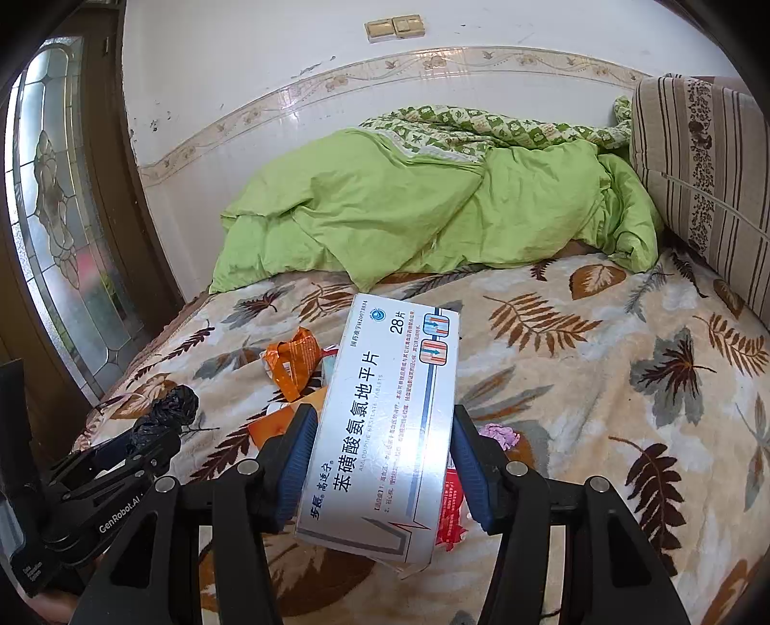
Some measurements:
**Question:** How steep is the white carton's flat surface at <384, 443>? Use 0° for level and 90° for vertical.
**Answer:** 30°

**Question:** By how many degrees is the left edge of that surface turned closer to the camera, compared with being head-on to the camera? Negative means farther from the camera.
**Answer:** 4

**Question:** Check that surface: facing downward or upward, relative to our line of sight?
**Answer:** Up

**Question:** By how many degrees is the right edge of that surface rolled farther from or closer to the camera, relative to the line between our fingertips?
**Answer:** Farther by 3°

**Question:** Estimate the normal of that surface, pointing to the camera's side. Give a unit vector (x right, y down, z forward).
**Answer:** [0.07, -0.57, -0.82]

